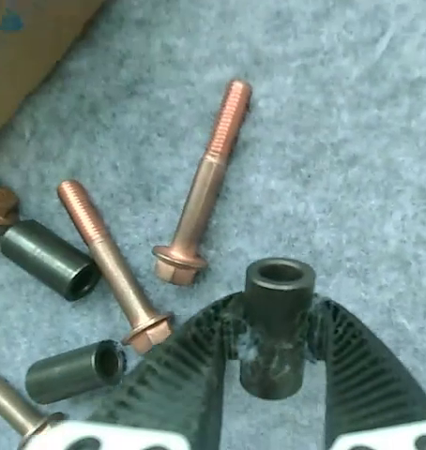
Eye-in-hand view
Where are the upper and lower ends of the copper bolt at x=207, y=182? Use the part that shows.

x=243, y=81 and x=170, y=282

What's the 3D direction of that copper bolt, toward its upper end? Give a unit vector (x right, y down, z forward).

x=0.33, y=-0.94, z=-0.12

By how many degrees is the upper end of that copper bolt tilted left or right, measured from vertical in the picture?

20 degrees right

